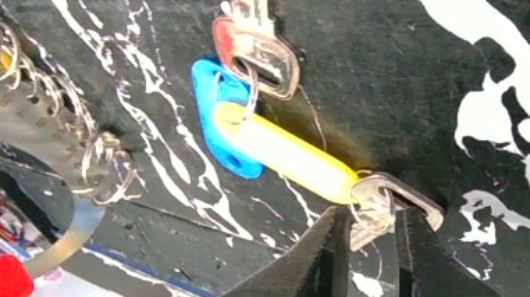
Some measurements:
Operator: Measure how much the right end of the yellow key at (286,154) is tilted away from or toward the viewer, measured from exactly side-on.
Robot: Toward the viewer by 18°
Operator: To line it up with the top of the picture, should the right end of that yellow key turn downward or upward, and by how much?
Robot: Turn it upward by 29°
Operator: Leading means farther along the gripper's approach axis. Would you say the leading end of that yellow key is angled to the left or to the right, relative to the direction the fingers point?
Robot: To the left
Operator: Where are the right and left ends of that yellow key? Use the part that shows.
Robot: (359,194) and (211,112)
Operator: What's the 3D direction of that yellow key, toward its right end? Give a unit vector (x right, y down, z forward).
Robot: [0.82, 0.46, -0.34]
